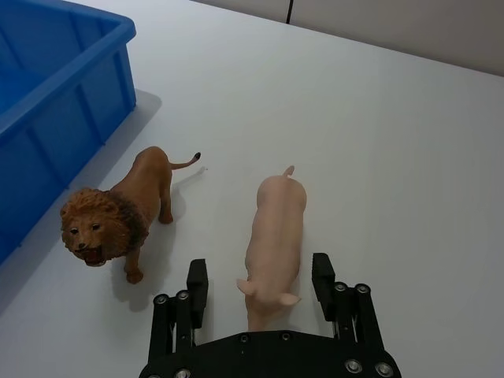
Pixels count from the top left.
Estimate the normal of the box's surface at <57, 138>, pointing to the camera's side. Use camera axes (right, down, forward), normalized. (0.95, 0.30, -0.02)
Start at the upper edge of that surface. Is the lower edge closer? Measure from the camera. no
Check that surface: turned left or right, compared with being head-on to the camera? right
